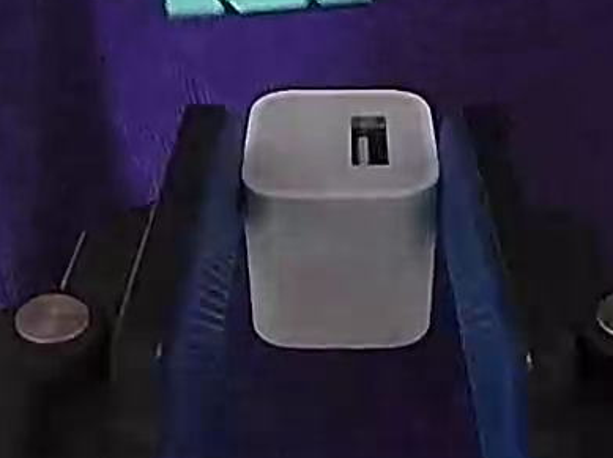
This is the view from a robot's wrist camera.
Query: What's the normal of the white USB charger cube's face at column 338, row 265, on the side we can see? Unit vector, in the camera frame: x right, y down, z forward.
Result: [-0.04, 0.74, -0.67]
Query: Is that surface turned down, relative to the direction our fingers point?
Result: yes
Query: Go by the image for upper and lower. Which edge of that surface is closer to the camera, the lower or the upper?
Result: upper
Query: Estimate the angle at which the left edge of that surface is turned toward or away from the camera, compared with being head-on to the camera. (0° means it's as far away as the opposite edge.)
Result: away by 1 degree
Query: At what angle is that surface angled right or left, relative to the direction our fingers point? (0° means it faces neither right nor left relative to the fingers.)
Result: left by 1 degree
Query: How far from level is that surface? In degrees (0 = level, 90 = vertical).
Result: 66 degrees
